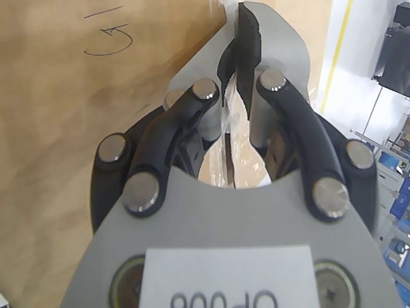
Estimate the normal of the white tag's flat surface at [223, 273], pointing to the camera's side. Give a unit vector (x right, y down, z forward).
(-0.09, -0.32, -0.94)

